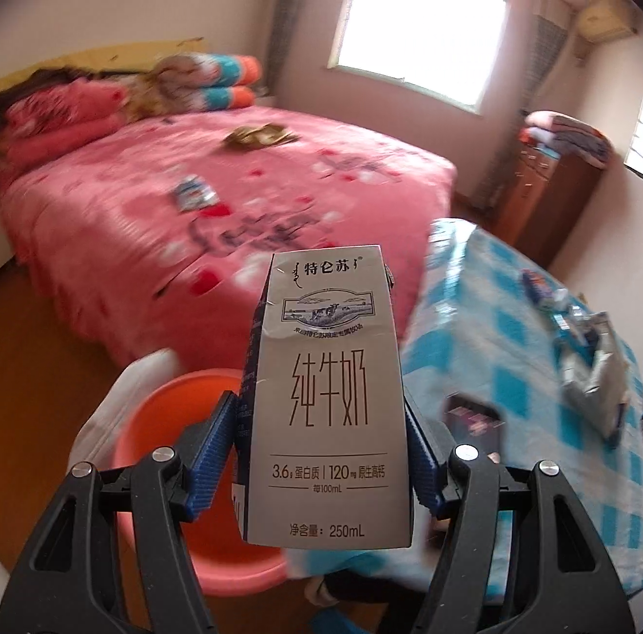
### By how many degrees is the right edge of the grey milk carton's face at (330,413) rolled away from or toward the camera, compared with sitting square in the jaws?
toward by 8°

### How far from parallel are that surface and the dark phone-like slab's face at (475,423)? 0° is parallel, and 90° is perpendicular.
21°

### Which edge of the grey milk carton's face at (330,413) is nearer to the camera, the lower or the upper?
lower

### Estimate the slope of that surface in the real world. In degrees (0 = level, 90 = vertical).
19°

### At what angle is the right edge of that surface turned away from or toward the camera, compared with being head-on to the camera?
toward by 4°

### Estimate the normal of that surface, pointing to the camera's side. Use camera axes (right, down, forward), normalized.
x=-0.10, y=-0.54, z=-0.83

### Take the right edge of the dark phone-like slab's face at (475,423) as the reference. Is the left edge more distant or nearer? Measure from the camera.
nearer

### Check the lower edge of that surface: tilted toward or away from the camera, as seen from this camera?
toward

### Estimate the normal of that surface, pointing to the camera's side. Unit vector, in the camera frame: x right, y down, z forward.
x=0.22, y=-0.66, z=-0.72

